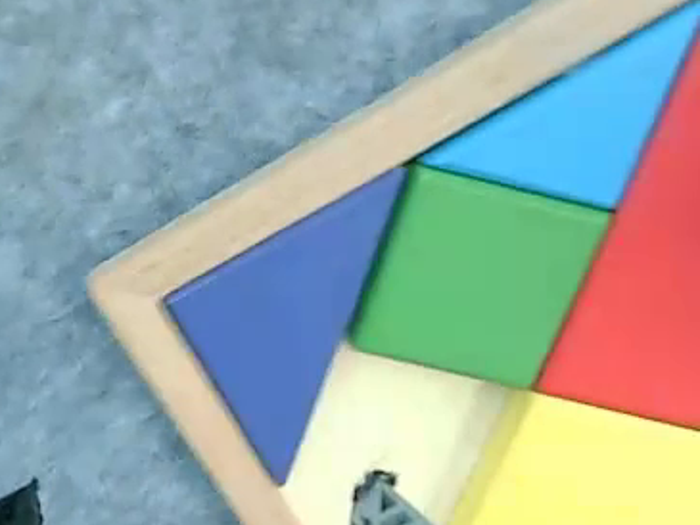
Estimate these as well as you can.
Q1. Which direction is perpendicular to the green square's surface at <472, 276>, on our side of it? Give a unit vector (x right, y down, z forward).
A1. [0.22, 0.27, -0.94]

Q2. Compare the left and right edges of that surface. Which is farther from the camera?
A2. Right

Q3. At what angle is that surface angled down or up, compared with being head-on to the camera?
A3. Down by 18°

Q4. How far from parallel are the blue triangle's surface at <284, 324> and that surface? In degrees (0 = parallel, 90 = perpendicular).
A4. 1°

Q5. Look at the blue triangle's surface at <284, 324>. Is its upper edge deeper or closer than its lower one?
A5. Closer

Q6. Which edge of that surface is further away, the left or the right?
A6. Right

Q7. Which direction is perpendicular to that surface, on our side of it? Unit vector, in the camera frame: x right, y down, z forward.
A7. [0.23, 0.27, -0.93]

